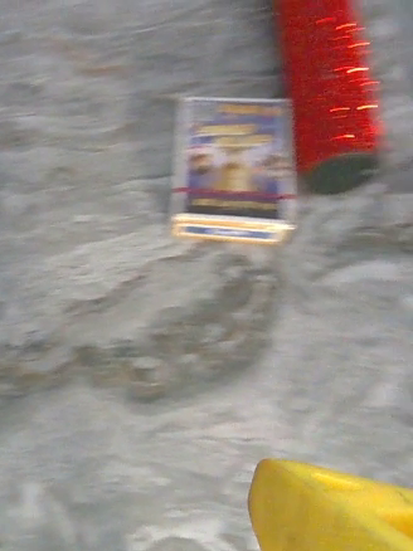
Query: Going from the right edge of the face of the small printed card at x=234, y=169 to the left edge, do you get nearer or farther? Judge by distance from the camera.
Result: Nearer
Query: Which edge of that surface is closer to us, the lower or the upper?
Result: The lower edge
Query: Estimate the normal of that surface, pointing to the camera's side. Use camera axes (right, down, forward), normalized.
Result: (0.18, -0.43, -0.88)
